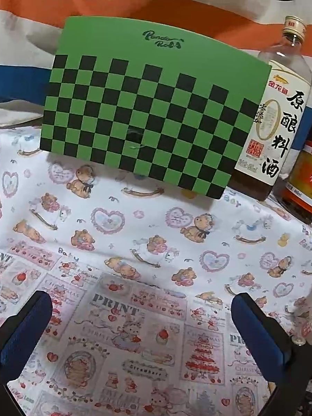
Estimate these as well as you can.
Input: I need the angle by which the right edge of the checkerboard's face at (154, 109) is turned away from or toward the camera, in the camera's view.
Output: 4° toward the camera.
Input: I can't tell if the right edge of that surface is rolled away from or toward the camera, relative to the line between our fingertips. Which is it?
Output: Toward the camera.
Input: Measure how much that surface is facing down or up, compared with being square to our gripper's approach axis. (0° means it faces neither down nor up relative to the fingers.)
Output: 19° down.
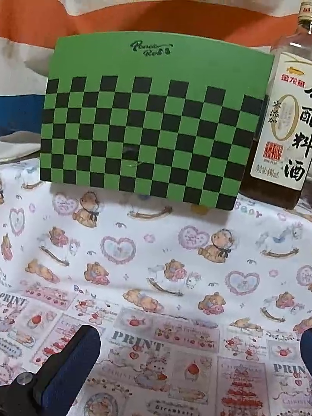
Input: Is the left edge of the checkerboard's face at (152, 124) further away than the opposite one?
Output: Yes.
